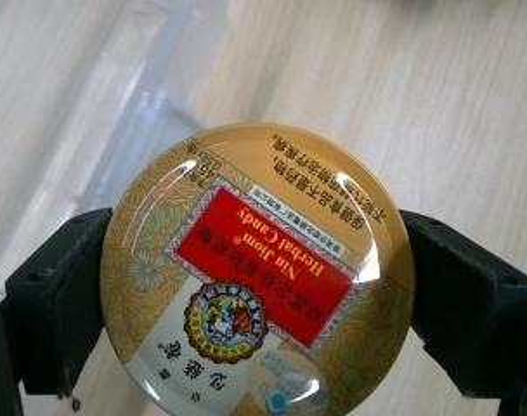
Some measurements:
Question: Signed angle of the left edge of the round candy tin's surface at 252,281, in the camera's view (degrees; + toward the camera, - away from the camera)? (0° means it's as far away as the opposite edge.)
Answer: 5

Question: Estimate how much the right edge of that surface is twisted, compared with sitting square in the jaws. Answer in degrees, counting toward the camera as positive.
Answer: 1

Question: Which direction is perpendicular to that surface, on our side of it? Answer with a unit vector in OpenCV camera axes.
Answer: x=0.11, y=-0.05, z=-0.99

